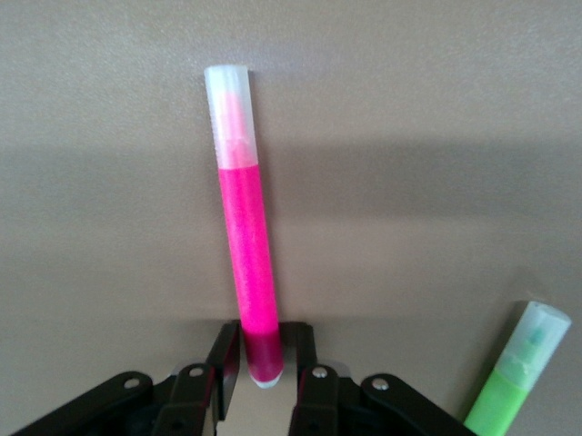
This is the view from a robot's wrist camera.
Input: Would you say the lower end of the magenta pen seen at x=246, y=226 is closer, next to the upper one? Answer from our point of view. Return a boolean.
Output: False
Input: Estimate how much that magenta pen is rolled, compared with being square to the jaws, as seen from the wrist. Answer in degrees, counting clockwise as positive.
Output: -5
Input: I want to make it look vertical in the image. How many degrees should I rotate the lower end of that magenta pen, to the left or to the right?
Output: Turn it 7° left.
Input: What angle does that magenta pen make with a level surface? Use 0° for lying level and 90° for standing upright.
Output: 2°.
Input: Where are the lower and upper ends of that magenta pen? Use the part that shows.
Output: x=268, y=387 and x=226, y=65
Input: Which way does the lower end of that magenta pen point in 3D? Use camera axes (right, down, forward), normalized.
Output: x=0.10, y=0.97, z=0.22
